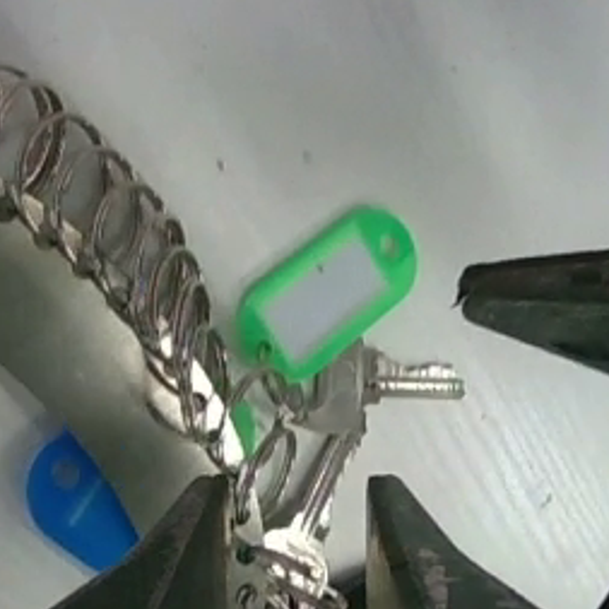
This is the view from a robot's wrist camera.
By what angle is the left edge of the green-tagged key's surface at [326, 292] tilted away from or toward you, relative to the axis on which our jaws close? 33 degrees toward me
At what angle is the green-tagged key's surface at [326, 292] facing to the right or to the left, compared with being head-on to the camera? 35 degrees to the right
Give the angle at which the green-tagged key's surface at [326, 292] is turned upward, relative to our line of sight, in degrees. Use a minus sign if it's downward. 1
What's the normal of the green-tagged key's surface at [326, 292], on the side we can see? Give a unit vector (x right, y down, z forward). x=0.55, y=0.00, z=-0.83
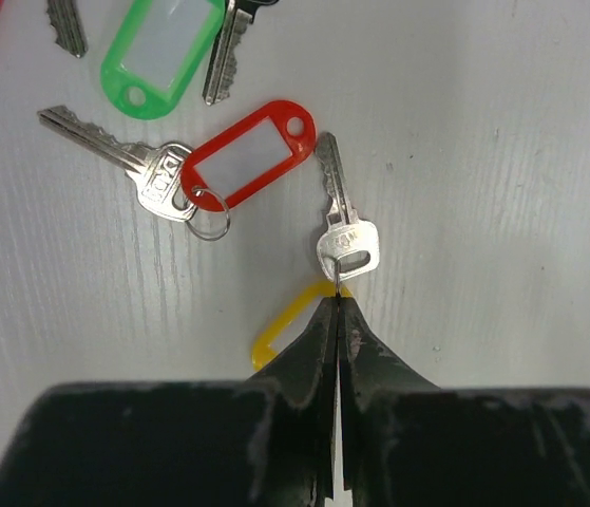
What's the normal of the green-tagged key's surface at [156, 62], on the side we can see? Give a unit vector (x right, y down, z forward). x=0.11, y=0.35, z=-0.93
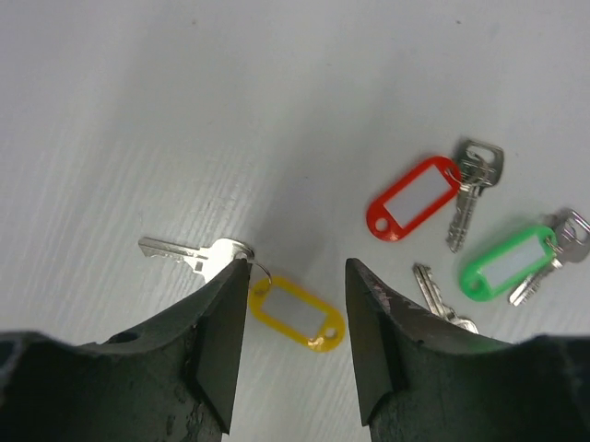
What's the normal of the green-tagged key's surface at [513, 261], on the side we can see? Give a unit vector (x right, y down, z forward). x=0.07, y=0.21, z=-0.97
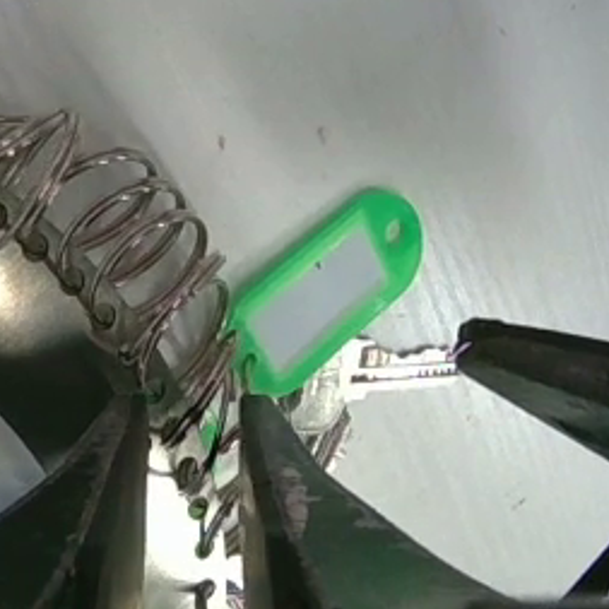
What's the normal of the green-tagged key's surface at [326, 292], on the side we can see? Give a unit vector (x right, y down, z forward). x=0.61, y=0.23, z=-0.76
